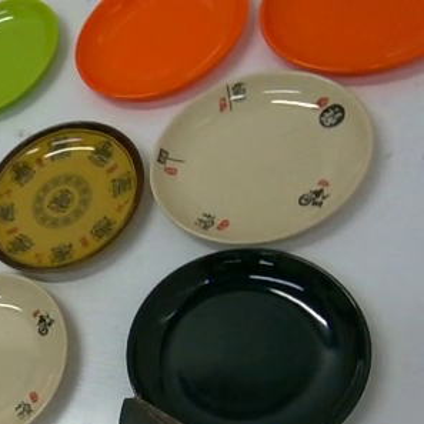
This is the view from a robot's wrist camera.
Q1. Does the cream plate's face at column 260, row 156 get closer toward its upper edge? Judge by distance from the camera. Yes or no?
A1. No

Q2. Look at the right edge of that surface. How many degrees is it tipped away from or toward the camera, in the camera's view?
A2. Toward the camera by 5 deg

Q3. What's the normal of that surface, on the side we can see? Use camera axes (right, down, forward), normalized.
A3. x=-0.12, y=-0.50, z=-0.86

